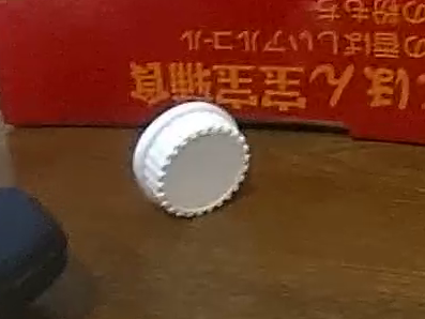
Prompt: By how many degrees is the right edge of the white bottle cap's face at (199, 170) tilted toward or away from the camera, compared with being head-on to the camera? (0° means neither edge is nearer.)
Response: 30 degrees away

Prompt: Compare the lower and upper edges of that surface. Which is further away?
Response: lower

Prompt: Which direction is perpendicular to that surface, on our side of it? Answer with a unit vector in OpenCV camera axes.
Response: [0.46, 0.45, -0.76]

